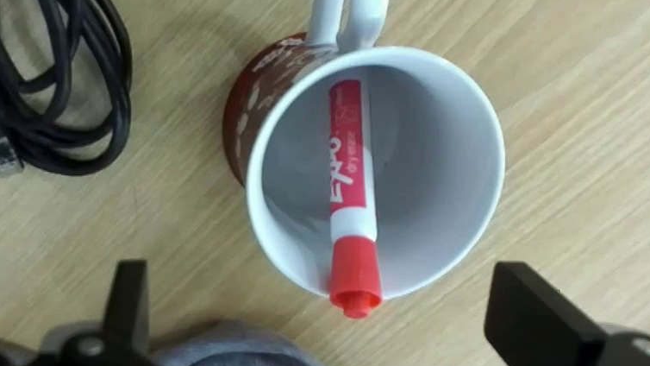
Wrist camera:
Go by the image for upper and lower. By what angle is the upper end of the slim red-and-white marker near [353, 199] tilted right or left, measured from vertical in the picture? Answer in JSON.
{"direction": "left", "degrees": 1}
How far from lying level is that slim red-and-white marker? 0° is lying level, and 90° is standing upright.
39 degrees.
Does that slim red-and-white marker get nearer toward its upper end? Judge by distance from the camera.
No.
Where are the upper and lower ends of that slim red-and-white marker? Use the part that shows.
[351, 79] and [356, 318]
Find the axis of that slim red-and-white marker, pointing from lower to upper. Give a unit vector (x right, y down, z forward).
[-0.01, -0.92, 0.38]
